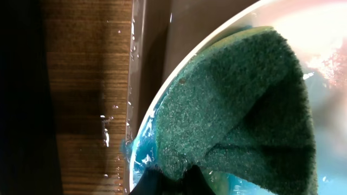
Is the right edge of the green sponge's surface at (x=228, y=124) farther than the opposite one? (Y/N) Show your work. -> Normal (right, down, forward): x=0.29, y=0.17, z=-0.94
Result: Y
